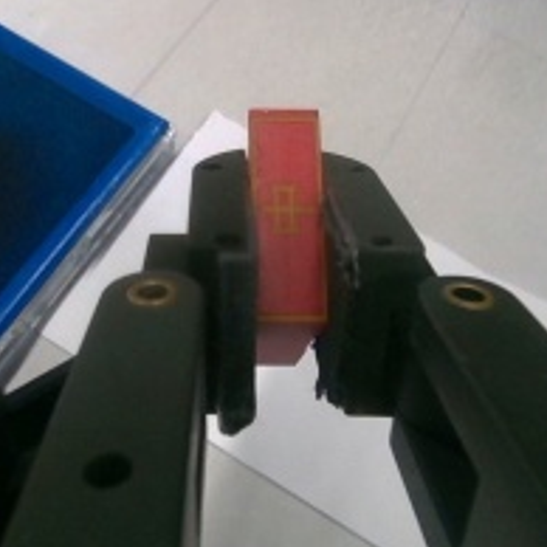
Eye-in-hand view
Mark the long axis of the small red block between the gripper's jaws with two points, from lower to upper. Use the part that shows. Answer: (293, 365) and (284, 107)
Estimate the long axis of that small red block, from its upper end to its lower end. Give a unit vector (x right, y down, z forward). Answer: x=0.03, y=0.98, z=-0.21
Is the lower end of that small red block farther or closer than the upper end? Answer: Closer
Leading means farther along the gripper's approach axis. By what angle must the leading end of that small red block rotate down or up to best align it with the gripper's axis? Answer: Turn it down by 59 degrees
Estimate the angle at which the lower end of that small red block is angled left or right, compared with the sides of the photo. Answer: Right by 2 degrees
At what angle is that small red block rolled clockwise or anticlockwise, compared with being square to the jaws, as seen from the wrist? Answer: Anticlockwise by 1 degree
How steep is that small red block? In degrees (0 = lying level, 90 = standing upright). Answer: 10 degrees
